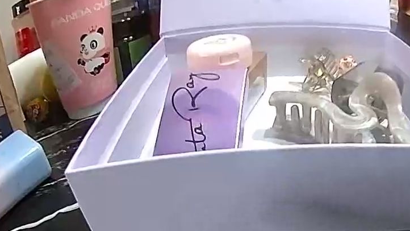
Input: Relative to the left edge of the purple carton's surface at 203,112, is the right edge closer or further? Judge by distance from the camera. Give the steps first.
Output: Normal (right, down, forward): [-0.21, -0.55, -0.81]
Result: Closer.
